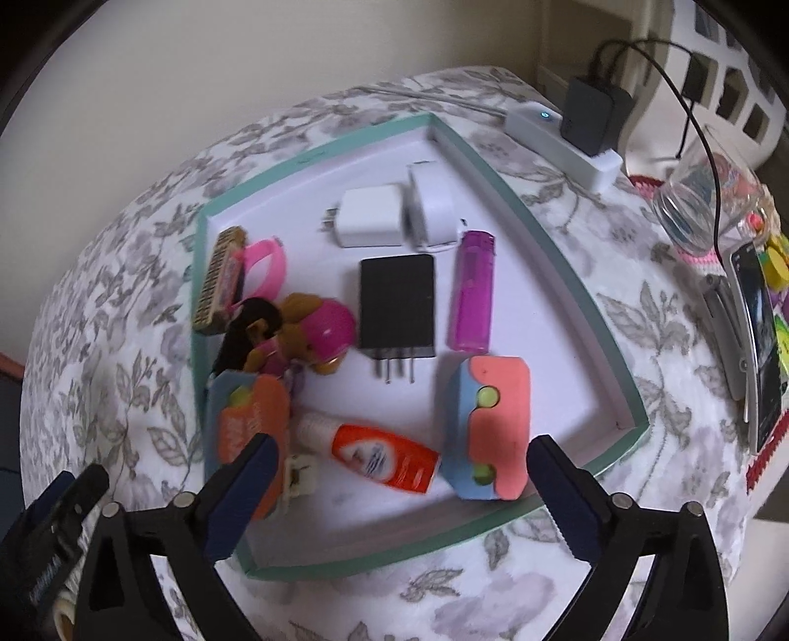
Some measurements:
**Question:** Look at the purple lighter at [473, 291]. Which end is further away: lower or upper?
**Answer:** Upper

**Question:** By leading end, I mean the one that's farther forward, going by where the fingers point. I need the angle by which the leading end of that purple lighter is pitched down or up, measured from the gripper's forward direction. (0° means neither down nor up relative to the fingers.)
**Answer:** 58° up

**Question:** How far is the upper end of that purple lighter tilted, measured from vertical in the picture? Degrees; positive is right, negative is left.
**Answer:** 4

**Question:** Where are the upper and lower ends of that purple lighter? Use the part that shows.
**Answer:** [476, 230] and [468, 353]

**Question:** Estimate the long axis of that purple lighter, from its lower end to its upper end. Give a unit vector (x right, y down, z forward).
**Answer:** x=0.16, y=-0.92, z=0.37

